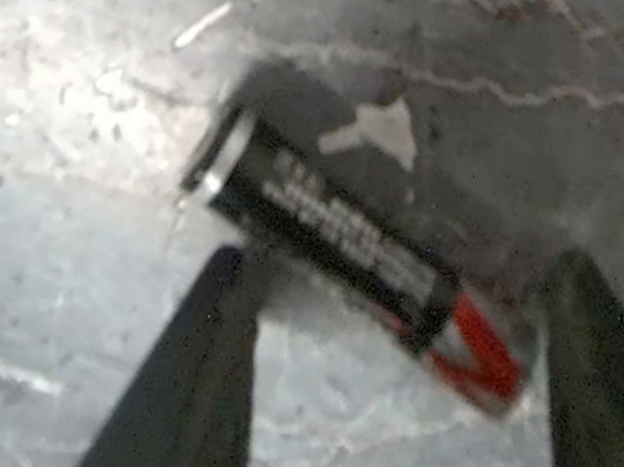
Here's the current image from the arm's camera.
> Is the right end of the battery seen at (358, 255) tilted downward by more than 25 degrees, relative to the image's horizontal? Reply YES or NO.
YES
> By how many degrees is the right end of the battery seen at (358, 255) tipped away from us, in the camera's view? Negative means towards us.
12
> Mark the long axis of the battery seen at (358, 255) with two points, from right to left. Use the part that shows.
(523, 384) and (207, 136)
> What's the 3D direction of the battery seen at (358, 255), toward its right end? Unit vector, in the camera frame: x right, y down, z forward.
[0.82, 0.56, 0.15]
